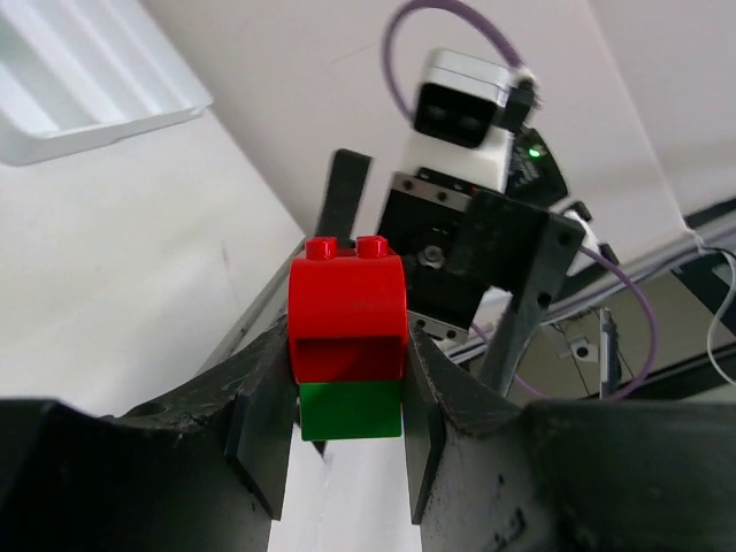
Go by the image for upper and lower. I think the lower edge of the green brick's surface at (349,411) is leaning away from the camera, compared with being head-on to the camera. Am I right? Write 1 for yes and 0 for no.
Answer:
1
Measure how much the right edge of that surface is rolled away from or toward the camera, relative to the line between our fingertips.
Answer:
0°
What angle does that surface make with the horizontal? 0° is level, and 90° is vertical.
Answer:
76°
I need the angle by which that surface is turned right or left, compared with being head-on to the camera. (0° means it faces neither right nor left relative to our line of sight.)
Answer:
Left by 3°
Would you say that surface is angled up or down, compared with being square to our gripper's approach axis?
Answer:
Up
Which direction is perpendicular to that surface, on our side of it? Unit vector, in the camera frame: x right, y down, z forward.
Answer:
x=-0.01, y=0.24, z=-0.97
